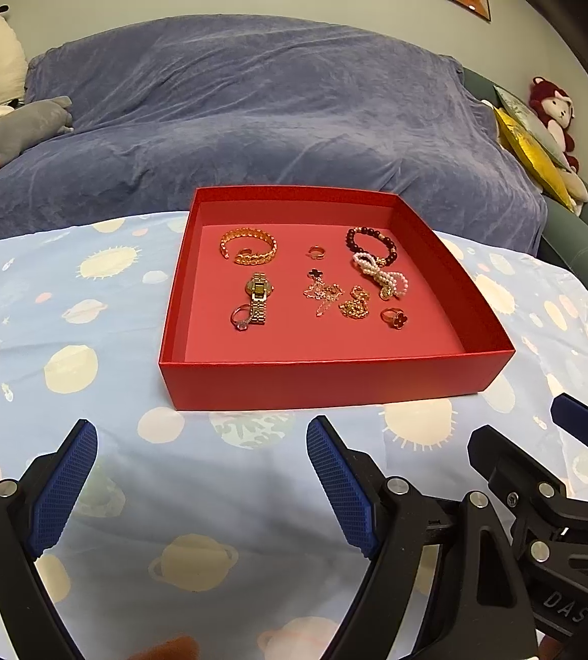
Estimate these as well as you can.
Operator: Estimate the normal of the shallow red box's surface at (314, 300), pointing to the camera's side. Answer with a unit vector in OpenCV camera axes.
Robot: [0.12, -0.67, -0.73]
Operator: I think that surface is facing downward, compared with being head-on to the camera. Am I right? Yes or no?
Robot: no
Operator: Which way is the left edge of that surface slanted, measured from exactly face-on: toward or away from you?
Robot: toward me
